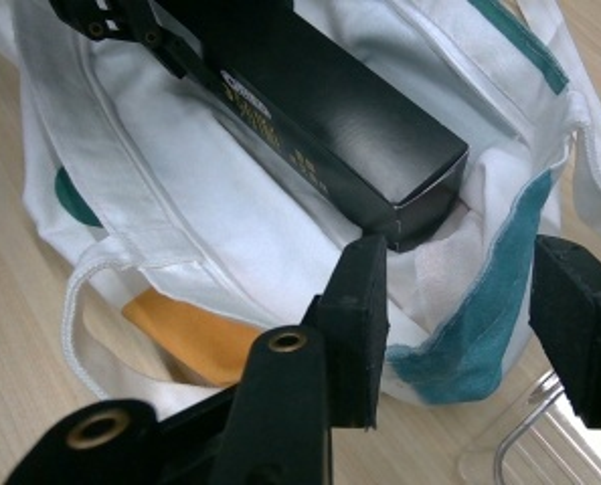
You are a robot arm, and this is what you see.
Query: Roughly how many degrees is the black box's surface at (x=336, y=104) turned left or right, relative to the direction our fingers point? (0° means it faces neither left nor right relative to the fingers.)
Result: right by 5°
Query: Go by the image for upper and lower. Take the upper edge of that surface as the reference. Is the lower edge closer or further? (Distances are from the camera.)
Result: closer
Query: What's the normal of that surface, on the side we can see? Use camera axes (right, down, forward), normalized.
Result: [-0.17, -0.41, -0.89]
